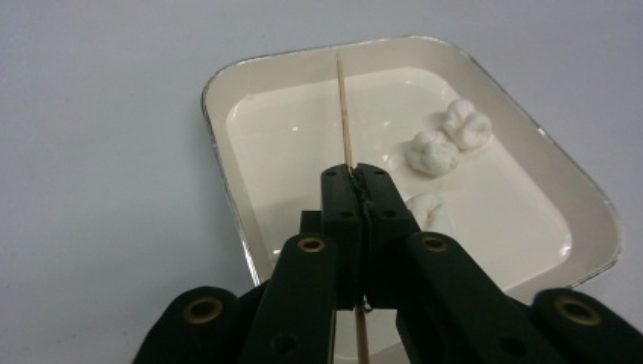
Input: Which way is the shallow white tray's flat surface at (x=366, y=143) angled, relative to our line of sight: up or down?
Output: Up
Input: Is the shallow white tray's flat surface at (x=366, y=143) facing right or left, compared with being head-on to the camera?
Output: Right
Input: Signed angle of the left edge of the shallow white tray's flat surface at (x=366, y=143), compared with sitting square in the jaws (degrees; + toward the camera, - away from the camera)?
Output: 6
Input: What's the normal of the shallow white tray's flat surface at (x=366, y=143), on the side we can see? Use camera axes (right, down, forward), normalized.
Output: [0.10, -0.54, -0.83]
